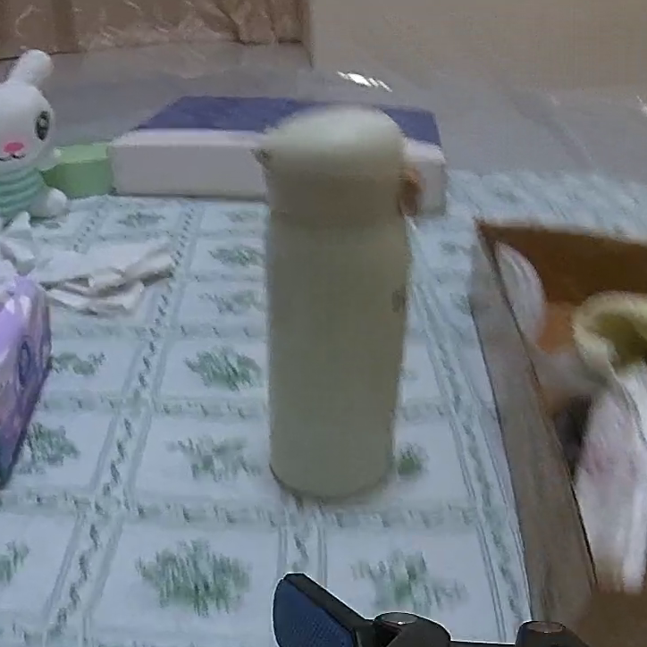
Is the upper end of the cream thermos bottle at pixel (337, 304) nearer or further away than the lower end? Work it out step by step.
Ends: upper (336, 108); lower (325, 500)
Axis, lower to upper (right, down, forward): [0.03, -0.89, -0.45]
Result: nearer
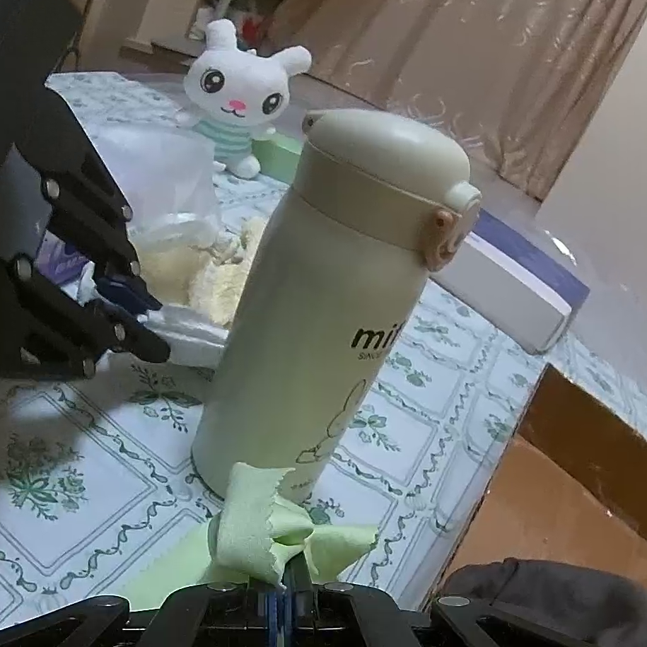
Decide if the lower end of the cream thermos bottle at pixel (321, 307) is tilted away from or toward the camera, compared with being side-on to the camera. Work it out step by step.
Ends: lower (228, 498); upper (415, 119)
Axis, upper to lower (right, down, forward): [-0.41, 0.81, 0.42]
Result: away
